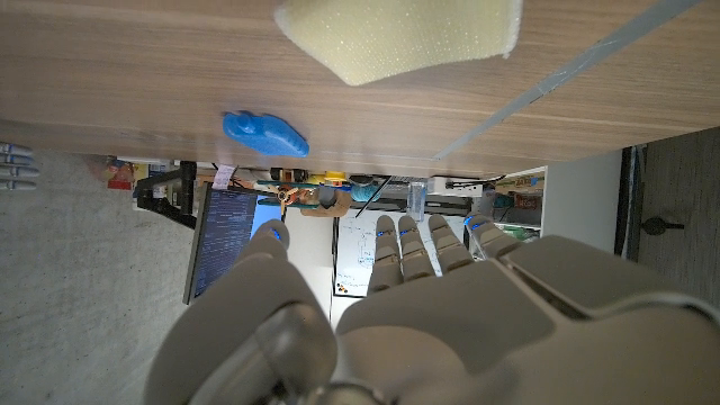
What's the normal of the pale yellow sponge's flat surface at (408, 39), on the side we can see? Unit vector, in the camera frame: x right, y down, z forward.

x=-0.06, y=0.99, z=-0.10

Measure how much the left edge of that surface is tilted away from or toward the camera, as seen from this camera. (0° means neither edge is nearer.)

0°

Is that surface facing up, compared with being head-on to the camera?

Nope

